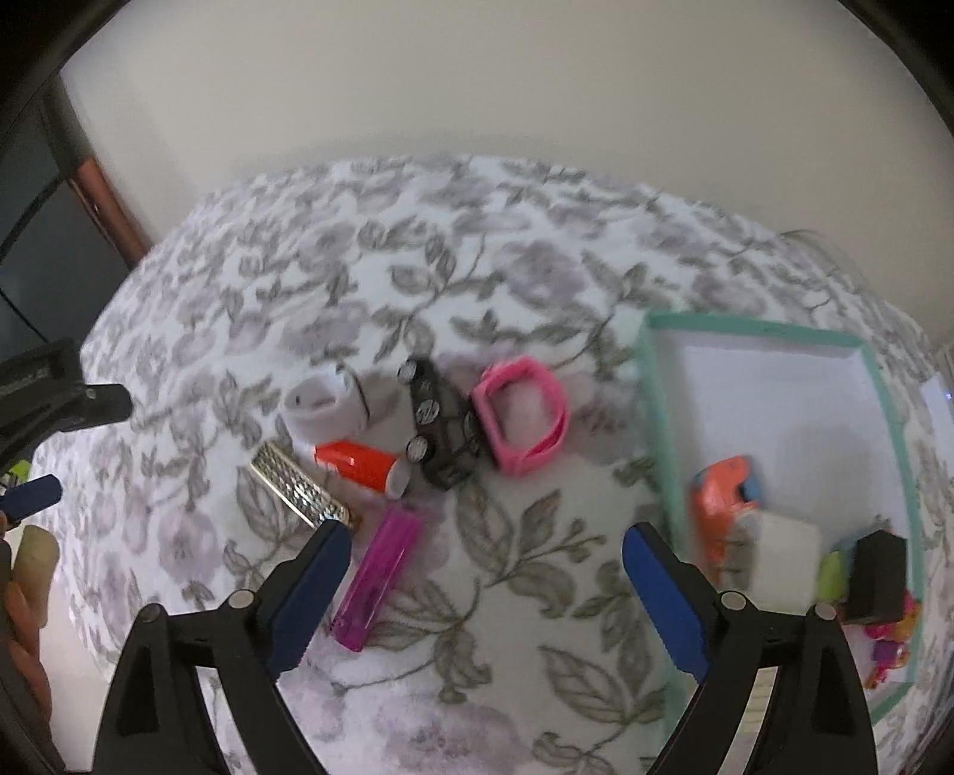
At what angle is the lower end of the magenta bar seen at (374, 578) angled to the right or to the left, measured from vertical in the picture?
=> 26° to the left
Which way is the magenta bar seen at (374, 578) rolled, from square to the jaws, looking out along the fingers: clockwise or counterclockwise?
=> Clockwise
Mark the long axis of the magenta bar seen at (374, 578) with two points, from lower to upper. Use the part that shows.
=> (341, 645) and (408, 510)
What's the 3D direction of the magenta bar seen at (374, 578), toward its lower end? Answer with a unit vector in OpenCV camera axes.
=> (-0.41, 0.79, -0.46)
